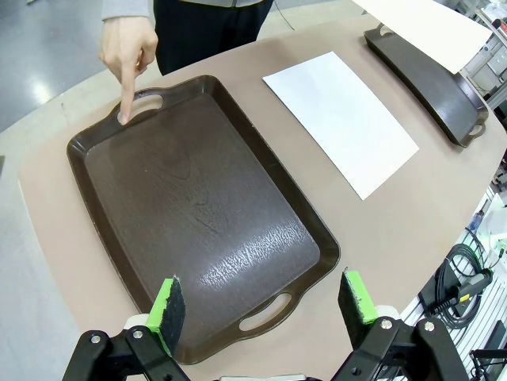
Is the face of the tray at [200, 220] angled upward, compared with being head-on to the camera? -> yes
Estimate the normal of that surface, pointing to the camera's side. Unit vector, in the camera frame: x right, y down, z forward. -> (0.17, -0.35, -0.92)
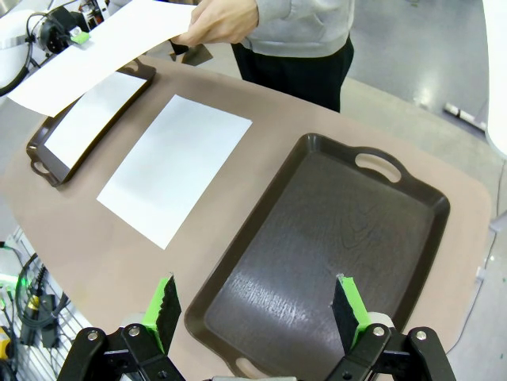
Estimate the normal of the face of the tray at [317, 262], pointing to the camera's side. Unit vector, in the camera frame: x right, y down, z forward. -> (-0.16, -0.43, -0.89)
